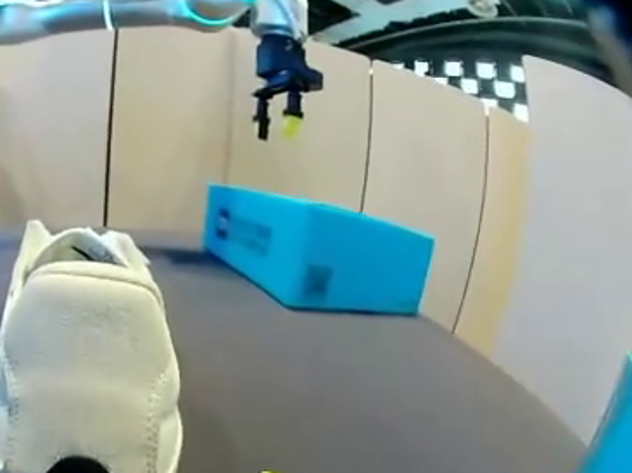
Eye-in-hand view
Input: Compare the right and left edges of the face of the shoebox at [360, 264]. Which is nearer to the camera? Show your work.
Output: Normal (right, down, forward): [0.58, 0.21, -0.79]
Result: the left edge
